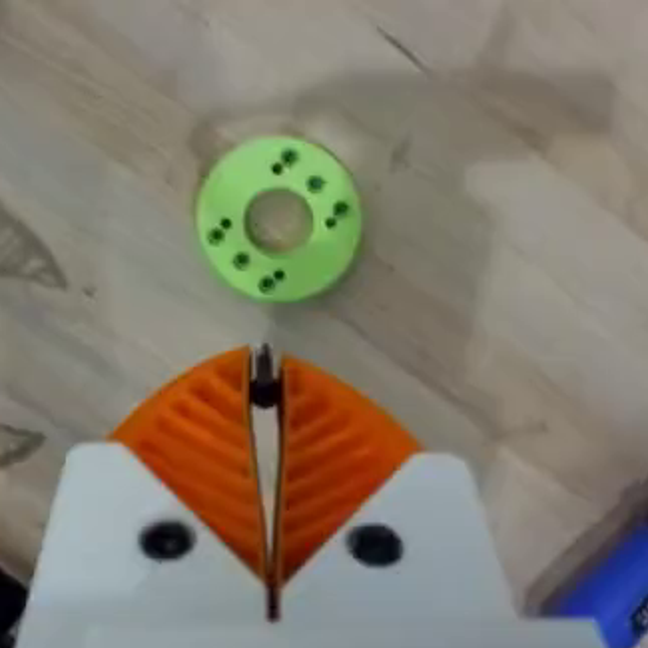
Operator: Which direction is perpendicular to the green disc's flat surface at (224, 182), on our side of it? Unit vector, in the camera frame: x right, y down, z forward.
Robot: [0.03, 0.31, -0.95]
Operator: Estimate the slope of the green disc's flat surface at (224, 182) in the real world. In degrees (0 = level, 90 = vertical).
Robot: 3°
